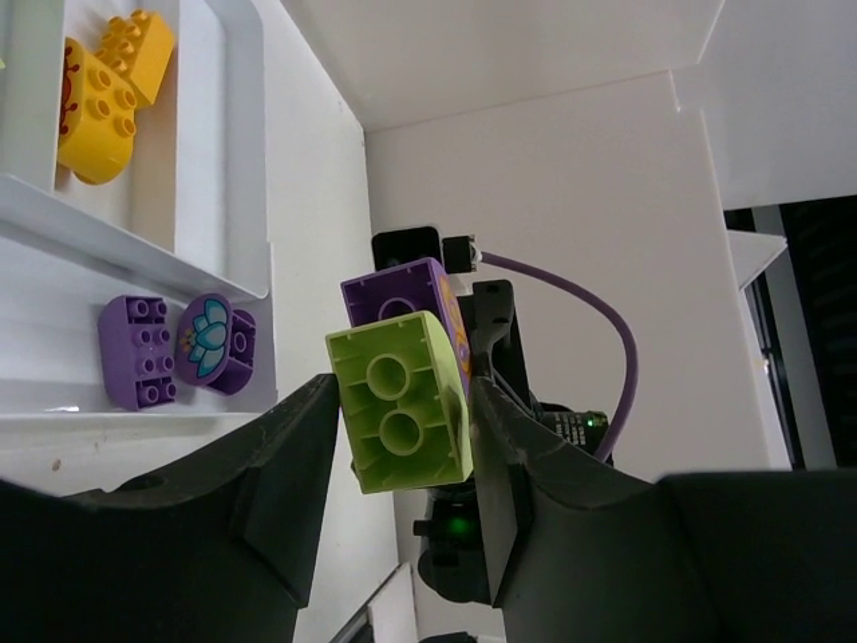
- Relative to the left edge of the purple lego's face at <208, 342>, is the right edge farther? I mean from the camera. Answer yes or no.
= no
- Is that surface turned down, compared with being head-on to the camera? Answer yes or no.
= no
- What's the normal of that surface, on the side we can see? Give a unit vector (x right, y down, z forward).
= x=-0.20, y=-0.34, z=-0.92
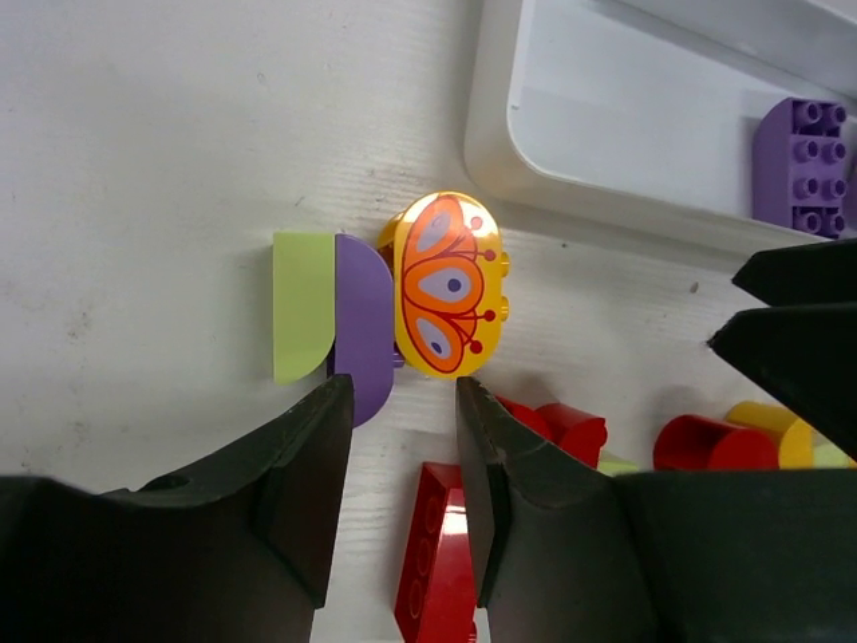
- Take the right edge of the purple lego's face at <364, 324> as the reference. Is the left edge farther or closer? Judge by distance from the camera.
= closer
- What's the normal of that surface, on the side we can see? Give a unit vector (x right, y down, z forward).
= x=0.31, y=0.01, z=-0.95
